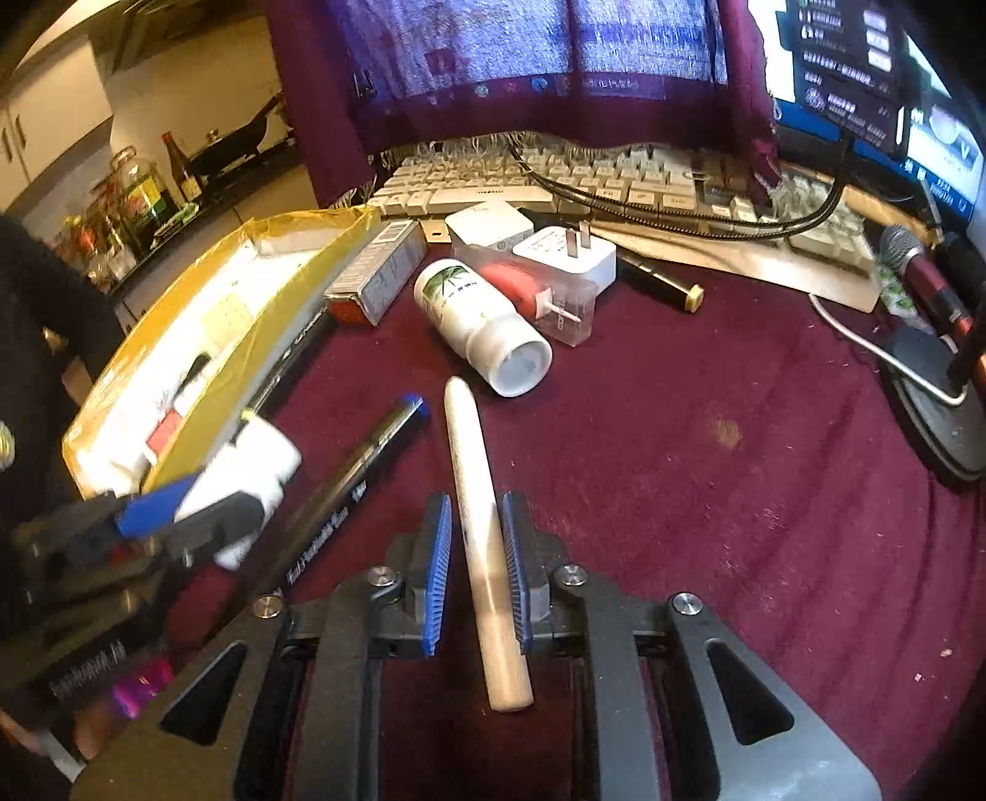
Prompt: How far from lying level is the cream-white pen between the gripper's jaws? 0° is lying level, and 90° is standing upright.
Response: 2 degrees.

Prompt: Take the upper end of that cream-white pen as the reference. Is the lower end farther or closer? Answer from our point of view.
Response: Closer.

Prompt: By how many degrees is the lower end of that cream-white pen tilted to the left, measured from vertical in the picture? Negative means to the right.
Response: -9

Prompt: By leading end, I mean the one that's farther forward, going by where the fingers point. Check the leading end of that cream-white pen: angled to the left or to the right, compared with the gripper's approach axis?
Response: Left.

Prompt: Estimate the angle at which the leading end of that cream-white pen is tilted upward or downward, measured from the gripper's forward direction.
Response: Up by 32 degrees.

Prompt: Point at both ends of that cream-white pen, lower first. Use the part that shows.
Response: (510,712) and (458,375)

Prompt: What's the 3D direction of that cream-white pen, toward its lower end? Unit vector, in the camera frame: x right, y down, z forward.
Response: x=0.16, y=0.71, z=-0.69

